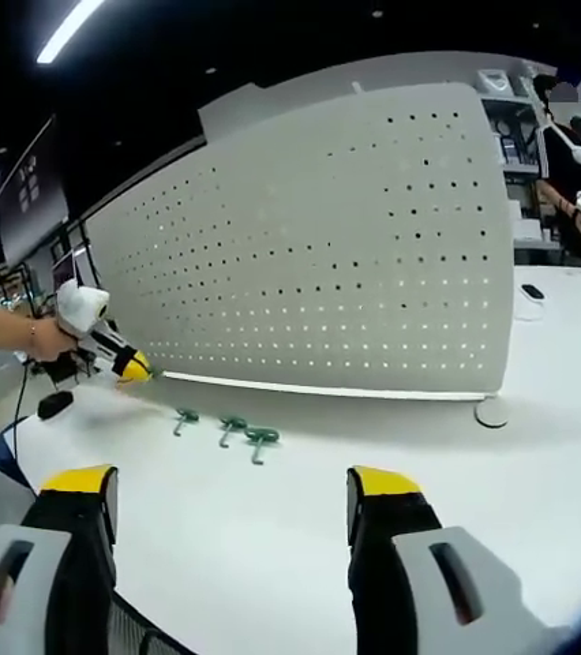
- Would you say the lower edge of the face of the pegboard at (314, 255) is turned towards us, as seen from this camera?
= no
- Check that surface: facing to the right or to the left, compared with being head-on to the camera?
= to the left
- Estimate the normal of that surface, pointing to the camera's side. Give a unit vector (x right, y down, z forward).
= x=-0.38, y=0.38, z=-0.84
